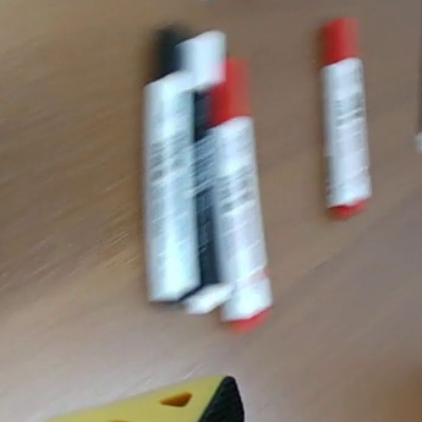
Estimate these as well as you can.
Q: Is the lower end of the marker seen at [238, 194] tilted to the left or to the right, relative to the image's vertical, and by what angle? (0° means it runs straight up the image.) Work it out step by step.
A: Ends: lower [255, 330]; upper [228, 58]
Result: 6° to the right
